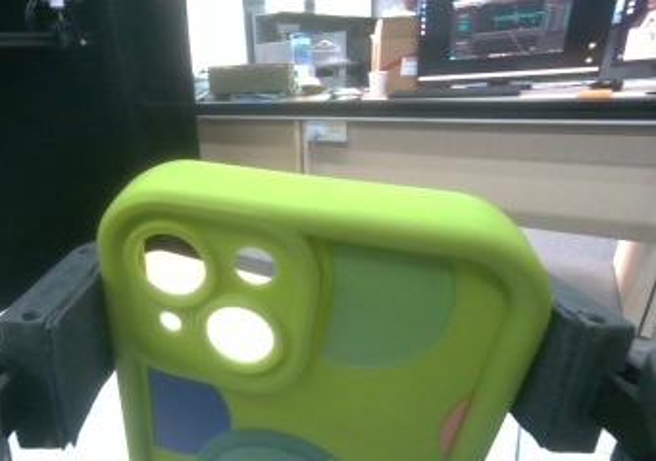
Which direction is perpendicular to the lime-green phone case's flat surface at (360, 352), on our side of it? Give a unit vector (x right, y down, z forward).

[-0.02, 0.35, -0.94]

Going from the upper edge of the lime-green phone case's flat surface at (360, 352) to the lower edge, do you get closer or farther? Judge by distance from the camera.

Farther.

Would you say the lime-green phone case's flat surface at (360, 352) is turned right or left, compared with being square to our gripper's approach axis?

Left.

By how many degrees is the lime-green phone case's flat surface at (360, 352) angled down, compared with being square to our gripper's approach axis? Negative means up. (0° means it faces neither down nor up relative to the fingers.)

3

